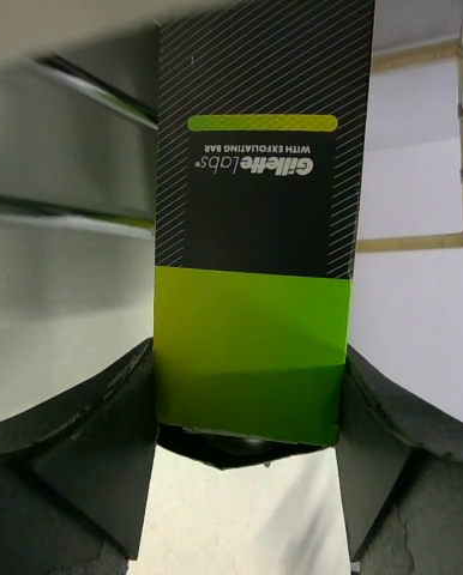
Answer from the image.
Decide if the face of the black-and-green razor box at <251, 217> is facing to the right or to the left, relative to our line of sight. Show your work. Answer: Normal (right, down, forward): x=-0.26, y=0.10, z=-0.96
Result: To the left.
